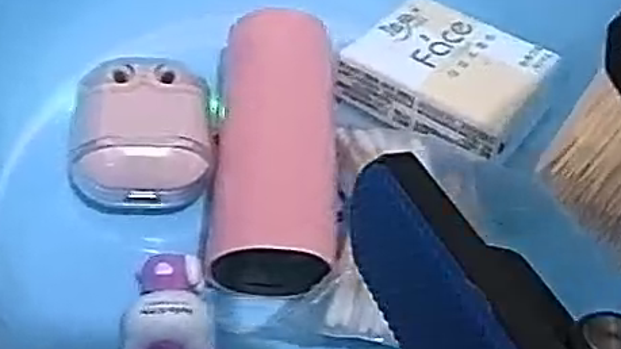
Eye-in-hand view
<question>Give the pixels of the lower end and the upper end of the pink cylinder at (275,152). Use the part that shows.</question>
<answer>(262,294) and (282,8)</answer>
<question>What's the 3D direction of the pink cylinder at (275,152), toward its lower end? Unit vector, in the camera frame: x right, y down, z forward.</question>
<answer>x=-0.02, y=0.85, z=-0.53</answer>
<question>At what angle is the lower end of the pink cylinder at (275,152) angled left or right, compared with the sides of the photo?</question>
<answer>left by 4°</answer>
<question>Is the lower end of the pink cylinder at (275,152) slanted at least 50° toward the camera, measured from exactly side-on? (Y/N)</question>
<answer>N</answer>
